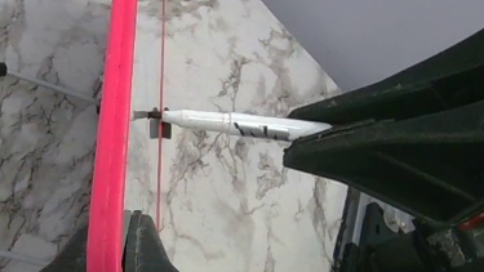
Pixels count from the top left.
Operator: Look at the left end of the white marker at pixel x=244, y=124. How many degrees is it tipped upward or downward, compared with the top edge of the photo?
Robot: 5° up
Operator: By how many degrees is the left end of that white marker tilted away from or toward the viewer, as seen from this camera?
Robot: 12° toward
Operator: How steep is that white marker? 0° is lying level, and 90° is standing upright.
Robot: 32°
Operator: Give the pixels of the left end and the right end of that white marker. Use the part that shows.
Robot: x=161, y=117 and x=330, y=132
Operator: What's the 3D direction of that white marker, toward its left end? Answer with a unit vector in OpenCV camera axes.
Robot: (-0.98, -0.09, -0.20)
